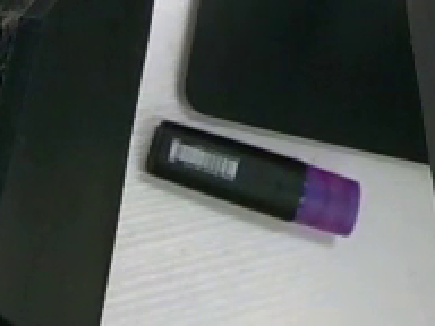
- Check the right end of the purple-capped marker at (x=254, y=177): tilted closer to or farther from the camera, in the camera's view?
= farther from the camera
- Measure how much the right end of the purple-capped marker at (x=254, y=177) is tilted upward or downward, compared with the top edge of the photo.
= 18 degrees downward
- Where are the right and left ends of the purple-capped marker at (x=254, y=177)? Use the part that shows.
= (x=359, y=211) and (x=152, y=143)
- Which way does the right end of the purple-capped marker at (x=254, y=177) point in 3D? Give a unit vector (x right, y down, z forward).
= x=0.90, y=0.29, z=0.33
